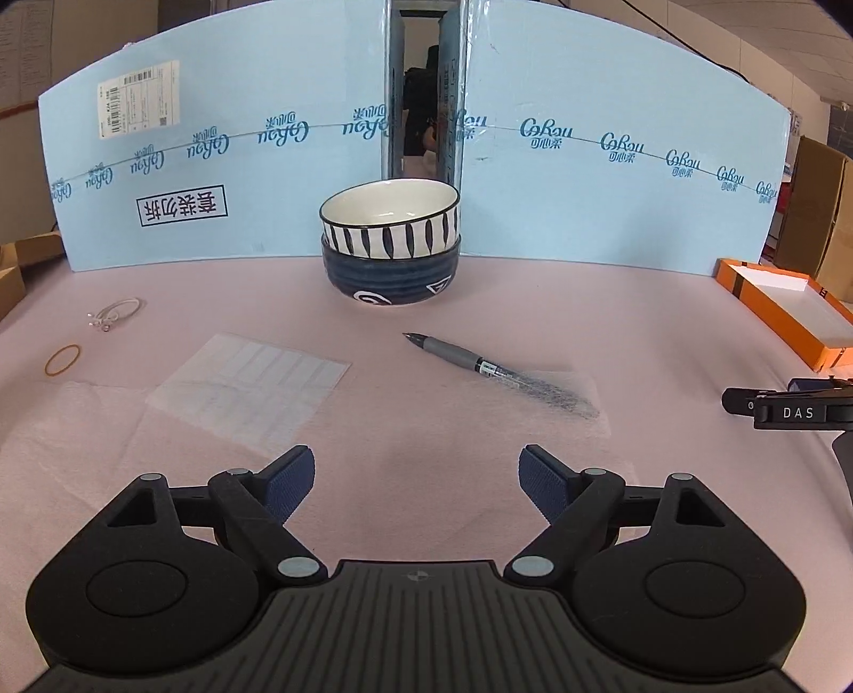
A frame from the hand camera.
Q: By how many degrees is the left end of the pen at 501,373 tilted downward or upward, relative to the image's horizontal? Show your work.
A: Ends: left 403,334; right 597,413
Result: 22 degrees up.
